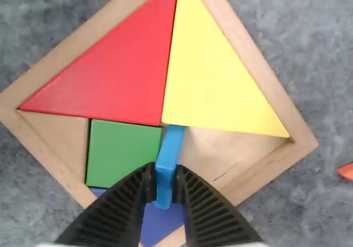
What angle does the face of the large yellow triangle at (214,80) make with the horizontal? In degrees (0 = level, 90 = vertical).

0°

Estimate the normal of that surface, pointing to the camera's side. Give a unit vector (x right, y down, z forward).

(0.05, 0.17, -0.98)

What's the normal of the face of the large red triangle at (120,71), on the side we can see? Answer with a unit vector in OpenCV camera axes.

(0.04, 0.16, -0.99)

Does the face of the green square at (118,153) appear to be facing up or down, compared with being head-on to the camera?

down

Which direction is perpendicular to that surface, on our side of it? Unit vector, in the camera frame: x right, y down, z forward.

(0.05, 0.18, -0.98)

